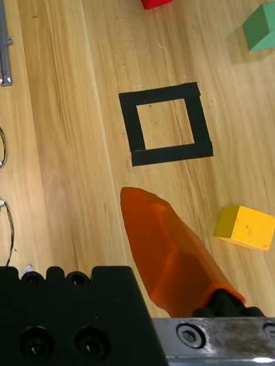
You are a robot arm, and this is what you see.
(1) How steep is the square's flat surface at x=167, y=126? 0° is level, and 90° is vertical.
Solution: 0 degrees.
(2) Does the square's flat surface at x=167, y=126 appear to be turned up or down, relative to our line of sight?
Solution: Up.
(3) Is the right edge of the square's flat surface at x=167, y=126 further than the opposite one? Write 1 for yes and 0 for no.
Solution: 1
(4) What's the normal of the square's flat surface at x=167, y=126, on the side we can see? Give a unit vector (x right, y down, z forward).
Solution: x=0.24, y=-0.15, z=-0.96
